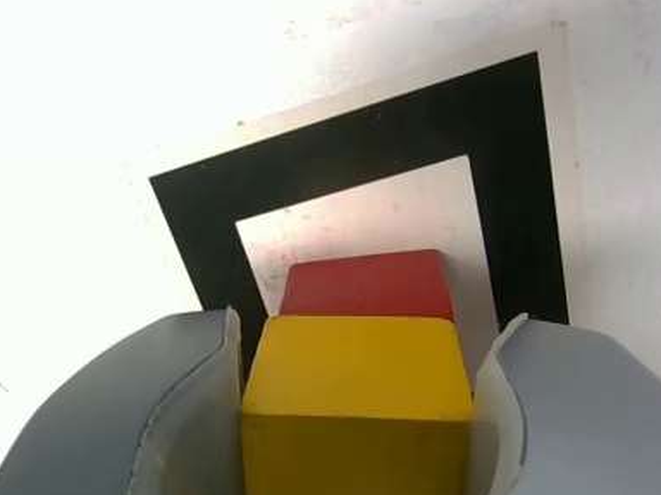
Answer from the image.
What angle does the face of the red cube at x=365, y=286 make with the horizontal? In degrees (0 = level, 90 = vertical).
90°
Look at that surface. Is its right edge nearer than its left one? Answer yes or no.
yes
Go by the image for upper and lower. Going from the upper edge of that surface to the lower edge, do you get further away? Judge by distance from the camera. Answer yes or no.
no
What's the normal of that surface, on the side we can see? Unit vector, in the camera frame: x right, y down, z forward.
x=-0.11, y=-0.92, z=-0.36
